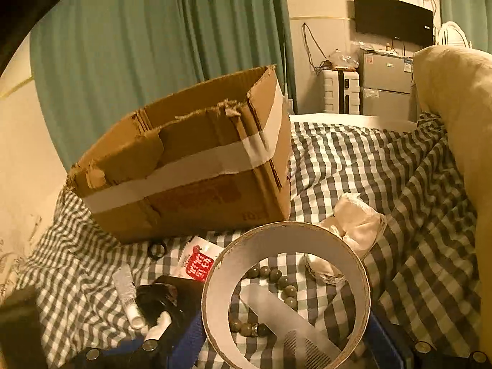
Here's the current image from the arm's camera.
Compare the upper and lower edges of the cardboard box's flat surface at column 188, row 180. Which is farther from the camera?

The lower edge.

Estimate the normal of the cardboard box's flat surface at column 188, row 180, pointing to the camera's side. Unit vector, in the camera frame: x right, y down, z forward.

(-0.05, 0.64, -0.76)

